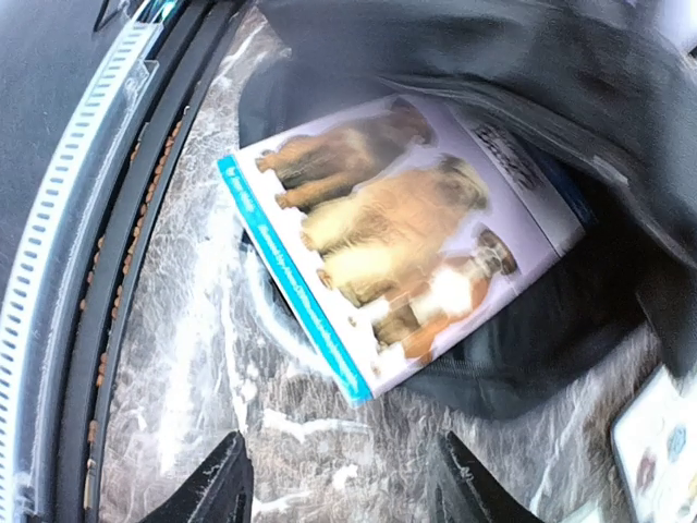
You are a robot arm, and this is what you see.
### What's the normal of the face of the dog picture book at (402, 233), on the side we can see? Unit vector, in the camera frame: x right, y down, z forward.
(0.18, -0.29, -0.94)

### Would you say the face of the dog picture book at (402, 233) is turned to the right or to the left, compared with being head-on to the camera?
right

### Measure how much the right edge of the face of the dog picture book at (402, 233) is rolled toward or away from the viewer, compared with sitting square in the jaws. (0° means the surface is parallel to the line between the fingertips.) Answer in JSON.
{"direction": "away", "degrees": 9}

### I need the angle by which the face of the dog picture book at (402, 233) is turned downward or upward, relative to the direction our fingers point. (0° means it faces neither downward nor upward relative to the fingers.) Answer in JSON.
{"direction": "up", "degrees": 43}

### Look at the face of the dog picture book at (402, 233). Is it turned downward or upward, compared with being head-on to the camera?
up

